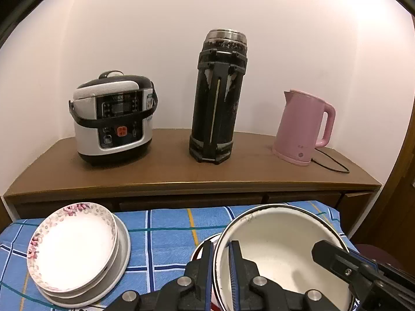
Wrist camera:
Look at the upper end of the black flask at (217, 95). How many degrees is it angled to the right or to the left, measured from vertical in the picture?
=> 7° right
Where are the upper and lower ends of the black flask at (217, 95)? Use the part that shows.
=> (226, 29) and (209, 163)
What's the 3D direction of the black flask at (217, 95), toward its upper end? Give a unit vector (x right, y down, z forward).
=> (0.09, -0.93, -0.37)
